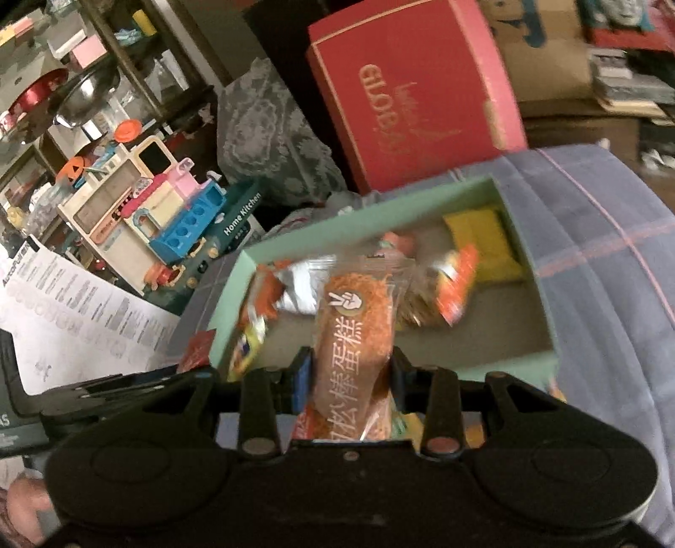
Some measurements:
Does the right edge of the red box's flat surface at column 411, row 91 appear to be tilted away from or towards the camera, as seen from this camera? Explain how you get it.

Normal (right, down, forward): (-0.36, 0.52, -0.78)
Result: Towards.

